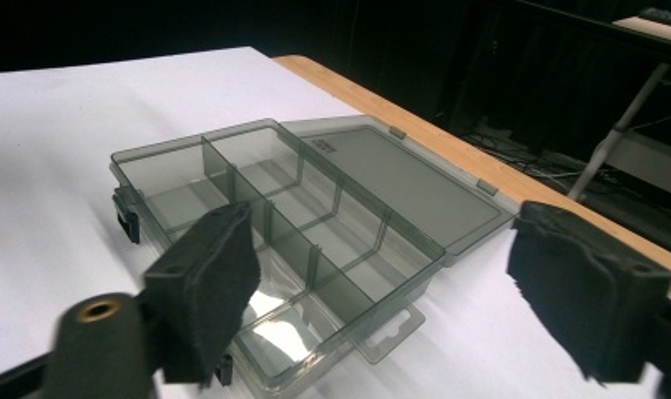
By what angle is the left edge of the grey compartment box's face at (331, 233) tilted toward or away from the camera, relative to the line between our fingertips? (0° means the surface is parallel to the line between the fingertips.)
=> toward by 8 degrees
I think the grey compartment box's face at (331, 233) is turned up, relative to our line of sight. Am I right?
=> yes
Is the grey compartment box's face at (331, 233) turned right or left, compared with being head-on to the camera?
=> right
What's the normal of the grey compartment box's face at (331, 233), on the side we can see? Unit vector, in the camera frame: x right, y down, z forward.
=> [0.13, -0.77, -0.63]
